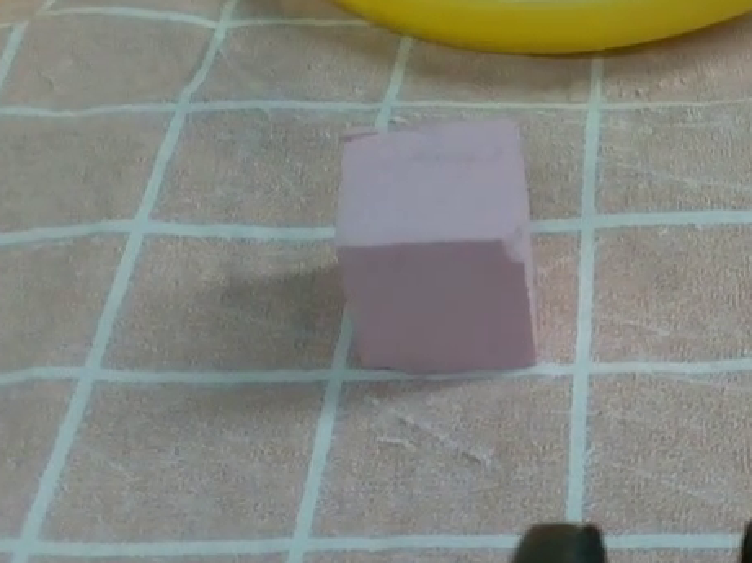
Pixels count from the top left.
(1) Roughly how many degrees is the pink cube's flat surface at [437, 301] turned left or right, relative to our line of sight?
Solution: 5 deg left
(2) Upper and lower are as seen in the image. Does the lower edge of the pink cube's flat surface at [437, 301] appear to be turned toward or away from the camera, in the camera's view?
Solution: away
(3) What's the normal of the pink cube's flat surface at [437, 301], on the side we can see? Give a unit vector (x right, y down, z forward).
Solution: (-0.09, 0.70, -0.71)
